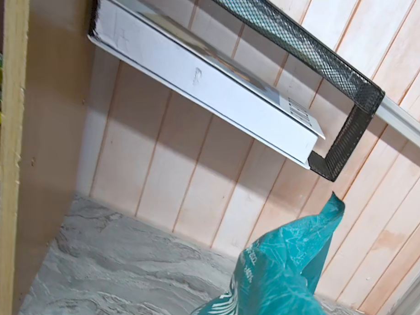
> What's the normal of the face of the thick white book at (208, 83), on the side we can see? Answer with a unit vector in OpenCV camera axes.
(-0.15, 0.37, -0.92)
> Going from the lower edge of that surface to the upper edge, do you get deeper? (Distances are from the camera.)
no
